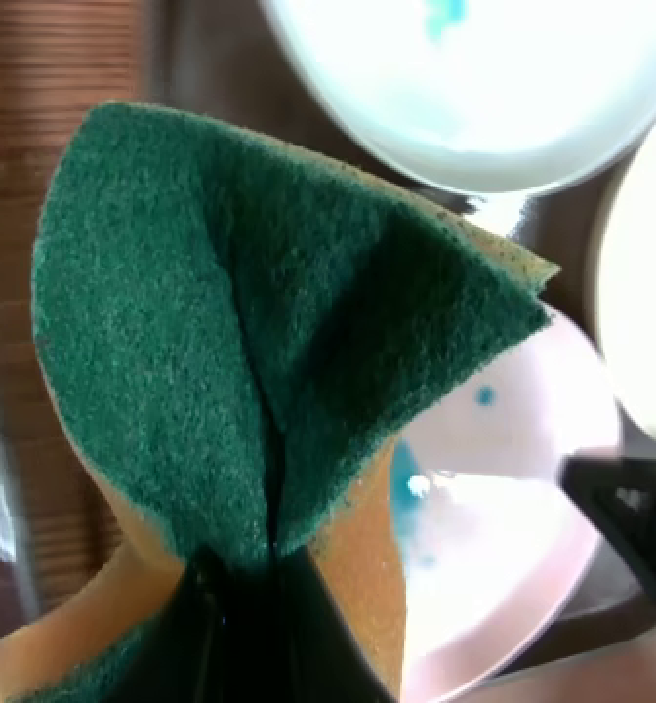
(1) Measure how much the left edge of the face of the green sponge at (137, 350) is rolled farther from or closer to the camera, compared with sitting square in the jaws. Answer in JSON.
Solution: {"direction": "farther", "degrees": 5}
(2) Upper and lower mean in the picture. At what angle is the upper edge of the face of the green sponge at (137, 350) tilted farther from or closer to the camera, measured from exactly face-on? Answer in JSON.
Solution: {"direction": "closer", "degrees": 5}
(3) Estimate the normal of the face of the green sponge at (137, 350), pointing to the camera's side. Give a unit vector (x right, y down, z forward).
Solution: (0.03, 0.09, -1.00)
